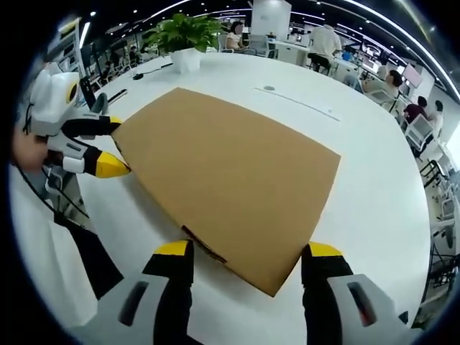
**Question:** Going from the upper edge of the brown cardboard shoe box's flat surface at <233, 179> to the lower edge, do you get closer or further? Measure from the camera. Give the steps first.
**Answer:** Normal (right, down, forward): x=-0.05, y=-0.56, z=-0.82
Result: Closer.

